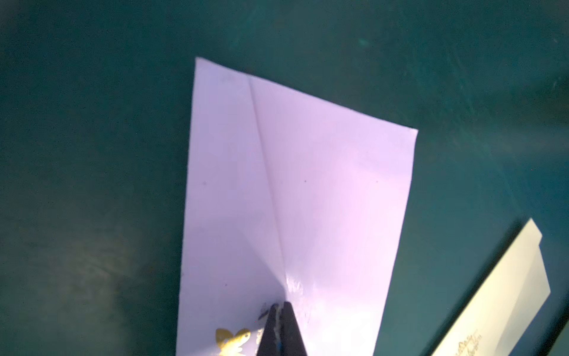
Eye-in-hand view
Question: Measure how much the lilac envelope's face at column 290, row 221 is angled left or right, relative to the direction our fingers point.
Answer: 19 degrees right.

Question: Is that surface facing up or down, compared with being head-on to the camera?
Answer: Down.

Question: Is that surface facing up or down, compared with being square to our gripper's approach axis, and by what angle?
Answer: 14 degrees up.

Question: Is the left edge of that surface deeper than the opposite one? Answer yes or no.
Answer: No.

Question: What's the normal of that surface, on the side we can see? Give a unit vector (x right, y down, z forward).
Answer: (0.33, 0.16, -0.93)

